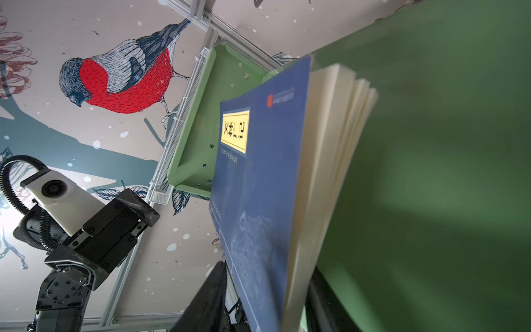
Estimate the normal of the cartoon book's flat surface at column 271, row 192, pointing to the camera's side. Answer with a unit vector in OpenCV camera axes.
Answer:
(-0.90, -0.10, -0.43)
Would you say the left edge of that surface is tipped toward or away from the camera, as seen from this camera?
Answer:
Away from the camera.
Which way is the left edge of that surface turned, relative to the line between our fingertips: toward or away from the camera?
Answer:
Away from the camera.
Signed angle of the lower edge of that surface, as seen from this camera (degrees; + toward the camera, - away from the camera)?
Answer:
5
